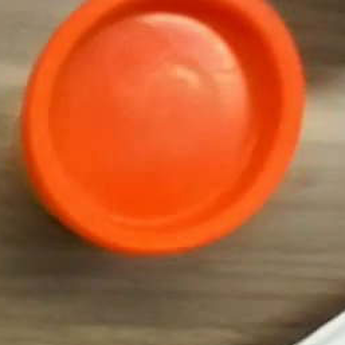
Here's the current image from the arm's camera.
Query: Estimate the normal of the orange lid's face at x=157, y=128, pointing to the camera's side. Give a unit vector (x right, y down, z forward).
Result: x=0.33, y=-0.07, z=-0.94
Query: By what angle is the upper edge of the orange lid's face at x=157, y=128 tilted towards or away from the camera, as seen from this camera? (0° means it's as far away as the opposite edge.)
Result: 7° away
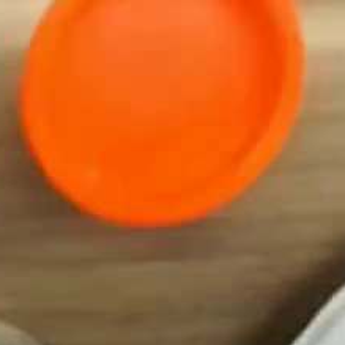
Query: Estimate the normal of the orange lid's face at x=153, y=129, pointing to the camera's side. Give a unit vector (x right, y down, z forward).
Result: x=0.27, y=0.05, z=-0.96
